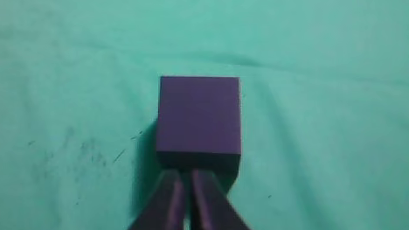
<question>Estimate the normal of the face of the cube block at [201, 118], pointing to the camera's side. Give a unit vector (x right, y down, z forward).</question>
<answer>(-0.03, -0.39, -0.92)</answer>
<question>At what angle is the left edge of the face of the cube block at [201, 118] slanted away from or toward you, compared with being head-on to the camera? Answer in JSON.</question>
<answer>{"direction": "away", "degrees": 2}</answer>
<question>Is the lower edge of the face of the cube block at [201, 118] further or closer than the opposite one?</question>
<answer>closer</answer>
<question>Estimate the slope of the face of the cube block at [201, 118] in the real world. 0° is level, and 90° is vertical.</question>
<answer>1 deg</answer>
